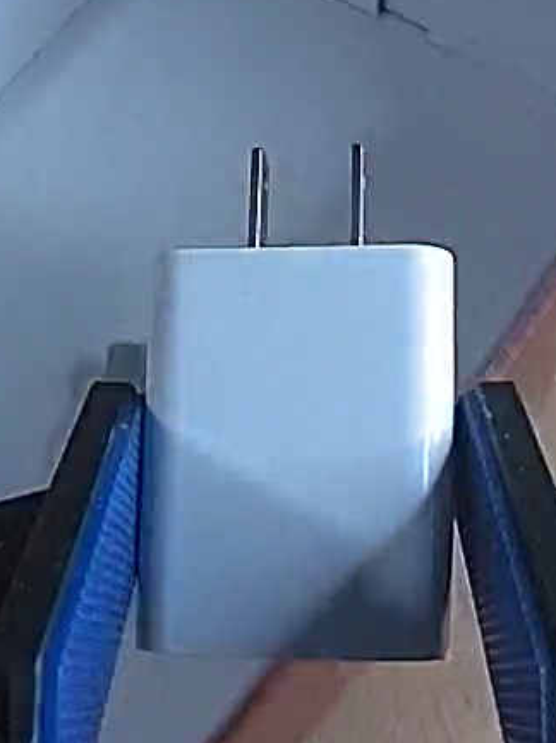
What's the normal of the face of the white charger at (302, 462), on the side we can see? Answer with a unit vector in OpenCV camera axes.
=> (-0.06, -0.05, -1.00)
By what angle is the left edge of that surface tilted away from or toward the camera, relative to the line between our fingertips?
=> 3 degrees away
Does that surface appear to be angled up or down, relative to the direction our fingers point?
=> Up
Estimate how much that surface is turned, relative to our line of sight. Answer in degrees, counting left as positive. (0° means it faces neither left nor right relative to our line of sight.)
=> 2
